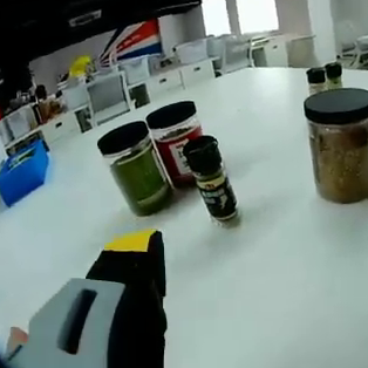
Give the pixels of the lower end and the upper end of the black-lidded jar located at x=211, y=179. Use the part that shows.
x=228, y=220 and x=196, y=137
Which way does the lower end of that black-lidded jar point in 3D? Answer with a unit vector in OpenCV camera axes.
(0.35, 0.81, 0.46)
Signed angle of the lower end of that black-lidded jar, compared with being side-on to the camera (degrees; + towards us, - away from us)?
-30
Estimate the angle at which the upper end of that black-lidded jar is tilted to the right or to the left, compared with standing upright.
0°
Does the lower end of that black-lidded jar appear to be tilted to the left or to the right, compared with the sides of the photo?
Right
